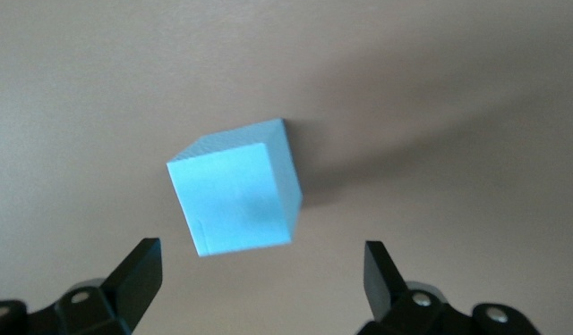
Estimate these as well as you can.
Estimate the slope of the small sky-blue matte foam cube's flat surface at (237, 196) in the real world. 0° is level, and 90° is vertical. 3 deg
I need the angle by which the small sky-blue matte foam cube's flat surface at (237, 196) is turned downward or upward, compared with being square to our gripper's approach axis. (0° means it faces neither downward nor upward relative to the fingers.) 4 deg down
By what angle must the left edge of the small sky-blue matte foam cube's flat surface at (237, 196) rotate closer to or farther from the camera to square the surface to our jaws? turn it 7 deg closer to the camera
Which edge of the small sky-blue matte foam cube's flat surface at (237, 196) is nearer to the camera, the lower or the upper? upper
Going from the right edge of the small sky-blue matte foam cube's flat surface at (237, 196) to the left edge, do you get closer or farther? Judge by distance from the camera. farther
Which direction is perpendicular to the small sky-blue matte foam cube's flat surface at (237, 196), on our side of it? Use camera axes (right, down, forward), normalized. [-0.12, 0.31, -0.94]
